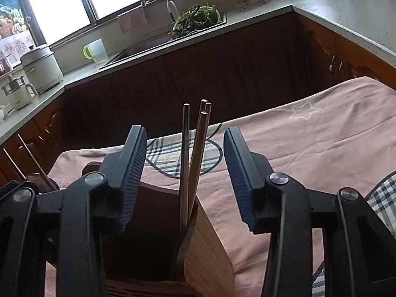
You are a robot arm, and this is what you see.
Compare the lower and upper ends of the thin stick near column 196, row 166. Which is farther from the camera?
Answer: the lower end
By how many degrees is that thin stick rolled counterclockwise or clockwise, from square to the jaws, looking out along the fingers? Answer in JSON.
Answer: {"direction": "CW", "degrees": 5}
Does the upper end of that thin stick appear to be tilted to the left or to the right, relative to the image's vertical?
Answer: right
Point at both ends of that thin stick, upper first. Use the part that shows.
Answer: column 203, row 111 and column 187, row 221
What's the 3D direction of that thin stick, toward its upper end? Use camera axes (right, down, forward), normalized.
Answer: (0.12, -0.88, -0.46)
